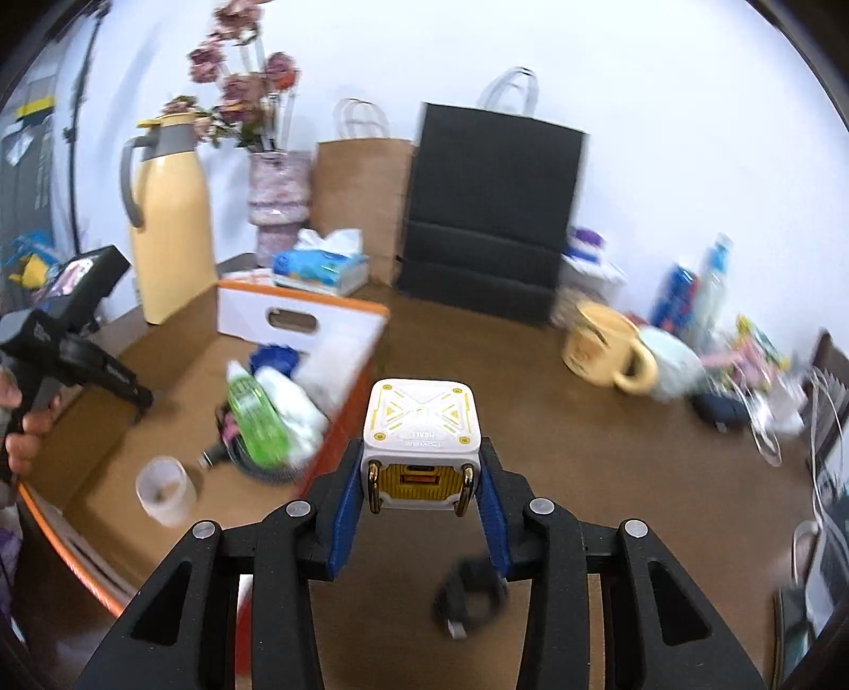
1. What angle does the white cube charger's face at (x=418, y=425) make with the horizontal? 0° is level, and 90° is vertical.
6 degrees
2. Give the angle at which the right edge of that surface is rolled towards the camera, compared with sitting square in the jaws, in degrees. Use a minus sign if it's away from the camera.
-1
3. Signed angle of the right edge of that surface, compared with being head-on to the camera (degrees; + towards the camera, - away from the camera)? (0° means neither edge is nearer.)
-2
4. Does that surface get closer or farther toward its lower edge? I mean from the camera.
closer
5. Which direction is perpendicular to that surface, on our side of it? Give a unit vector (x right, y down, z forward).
(0.03, -0.85, -0.52)
